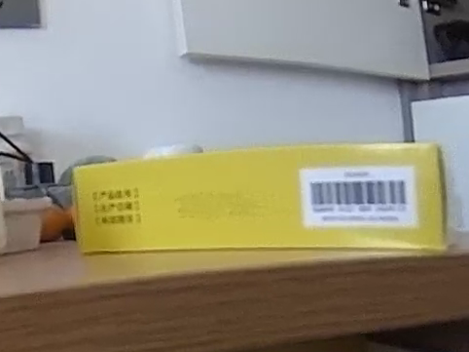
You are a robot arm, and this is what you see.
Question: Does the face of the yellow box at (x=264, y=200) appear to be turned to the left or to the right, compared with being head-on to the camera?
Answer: left

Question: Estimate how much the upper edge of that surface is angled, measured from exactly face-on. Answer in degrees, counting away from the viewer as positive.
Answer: -2

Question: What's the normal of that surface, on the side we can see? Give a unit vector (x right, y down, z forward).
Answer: x=-0.37, y=0.00, z=-0.93

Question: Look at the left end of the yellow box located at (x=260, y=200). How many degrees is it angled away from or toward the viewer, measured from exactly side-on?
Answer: 21 deg away

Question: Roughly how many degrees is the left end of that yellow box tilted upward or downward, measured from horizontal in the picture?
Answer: 3 deg down

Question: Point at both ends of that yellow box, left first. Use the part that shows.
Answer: (x=74, y=214) and (x=444, y=196)

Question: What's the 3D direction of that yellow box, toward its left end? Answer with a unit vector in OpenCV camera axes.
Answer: x=-0.93, y=0.09, z=0.37

